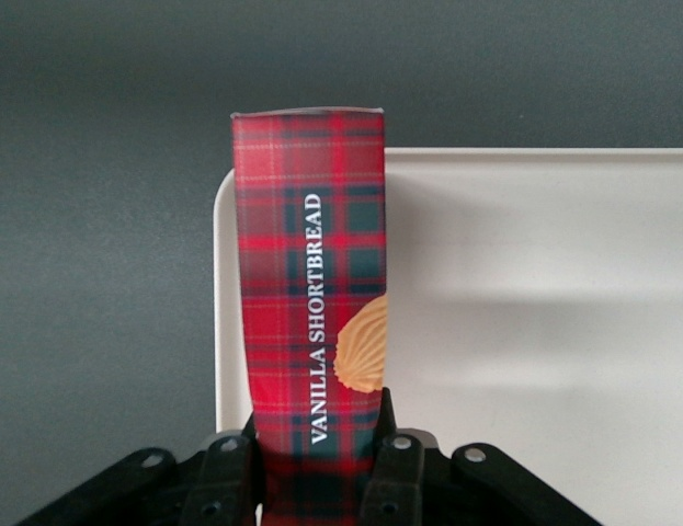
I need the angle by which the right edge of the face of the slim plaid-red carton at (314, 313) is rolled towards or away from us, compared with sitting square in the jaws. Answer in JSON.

{"direction": "towards", "degrees": 1}

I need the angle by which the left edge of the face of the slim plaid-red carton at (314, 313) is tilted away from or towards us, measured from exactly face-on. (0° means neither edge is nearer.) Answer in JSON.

{"direction": "away", "degrees": 6}

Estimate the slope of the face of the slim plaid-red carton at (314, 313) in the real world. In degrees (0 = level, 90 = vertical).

6°

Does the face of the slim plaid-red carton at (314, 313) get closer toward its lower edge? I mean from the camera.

no

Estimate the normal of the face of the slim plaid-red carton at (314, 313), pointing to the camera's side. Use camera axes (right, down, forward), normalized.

(-0.04, 0.09, -1.00)

